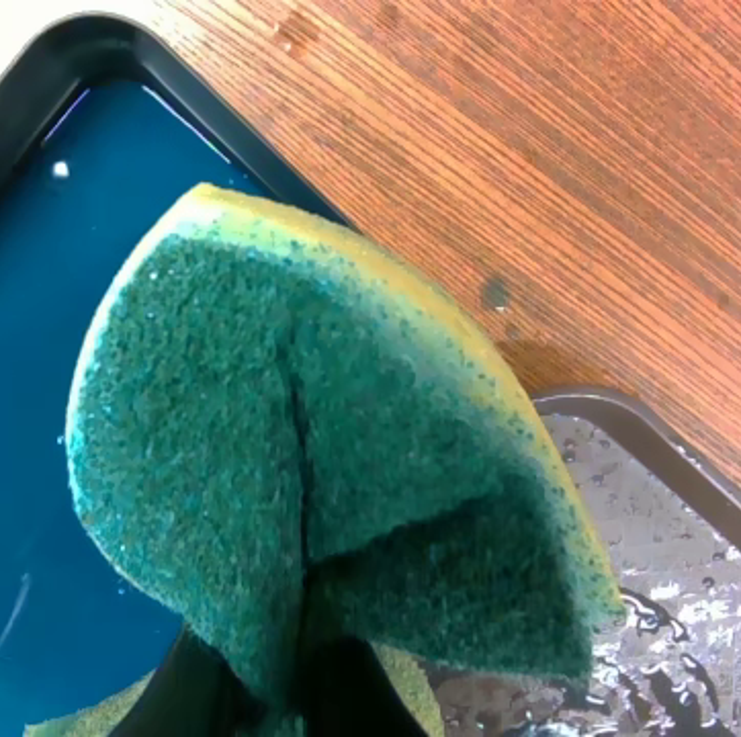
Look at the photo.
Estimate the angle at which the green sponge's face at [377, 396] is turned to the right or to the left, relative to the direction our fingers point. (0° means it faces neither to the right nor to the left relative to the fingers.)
Right by 5°.
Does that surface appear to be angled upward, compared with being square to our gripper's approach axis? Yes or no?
Yes.
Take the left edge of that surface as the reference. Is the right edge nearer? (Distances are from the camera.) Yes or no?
No.
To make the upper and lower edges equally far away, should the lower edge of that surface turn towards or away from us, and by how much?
Turn it towards us by 2°.
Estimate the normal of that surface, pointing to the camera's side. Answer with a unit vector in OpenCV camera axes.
x=0.21, y=-0.01, z=-0.98
